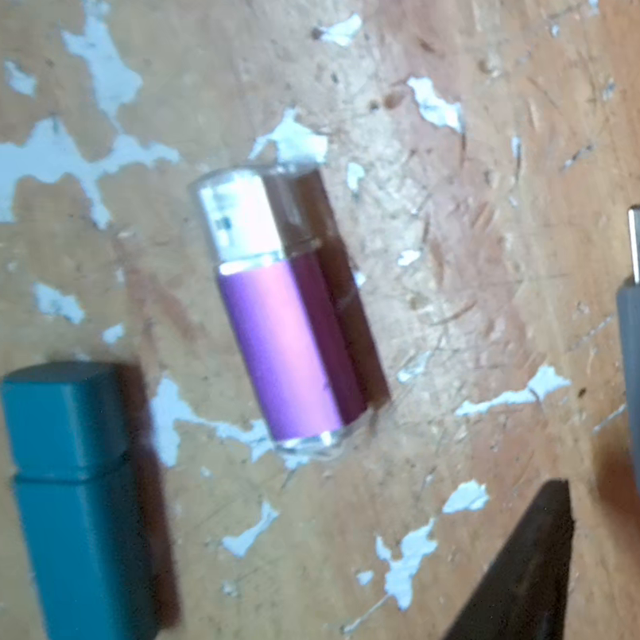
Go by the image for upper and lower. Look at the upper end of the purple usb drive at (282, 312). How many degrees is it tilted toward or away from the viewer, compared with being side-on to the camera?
Toward the viewer by 5 deg
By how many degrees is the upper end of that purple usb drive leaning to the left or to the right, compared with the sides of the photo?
To the left by 19 deg
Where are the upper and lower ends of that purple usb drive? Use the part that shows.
(234, 167) and (330, 453)
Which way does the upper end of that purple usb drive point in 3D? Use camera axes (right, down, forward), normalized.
[-0.32, -0.94, -0.11]
